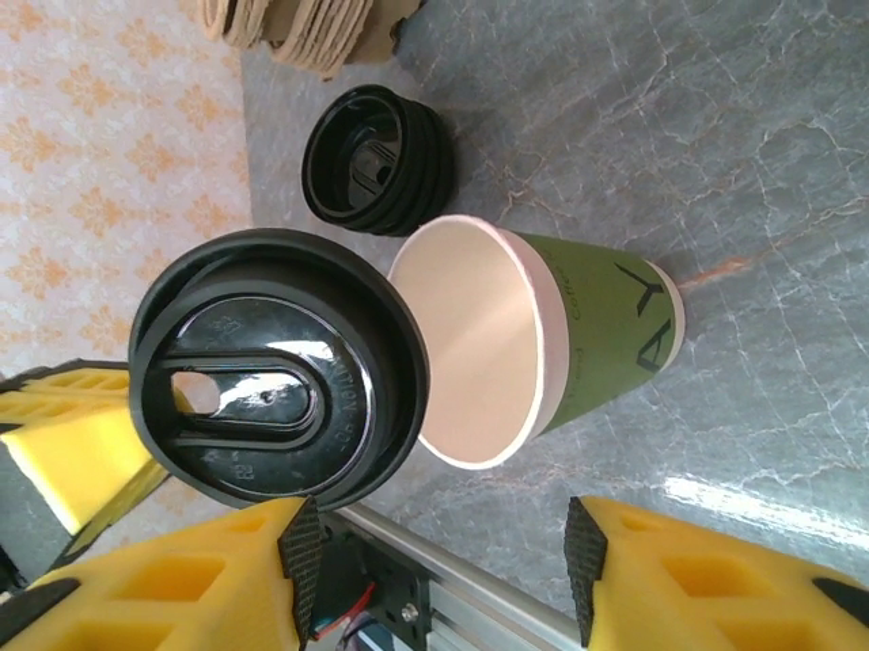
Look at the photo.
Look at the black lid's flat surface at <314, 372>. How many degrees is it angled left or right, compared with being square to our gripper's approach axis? 9° left
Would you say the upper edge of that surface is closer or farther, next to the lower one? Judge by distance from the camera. closer
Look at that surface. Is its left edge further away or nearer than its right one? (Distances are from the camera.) further away
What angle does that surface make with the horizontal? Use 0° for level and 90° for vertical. 43°
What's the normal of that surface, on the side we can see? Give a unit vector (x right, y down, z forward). (-0.17, 0.29, -0.94)
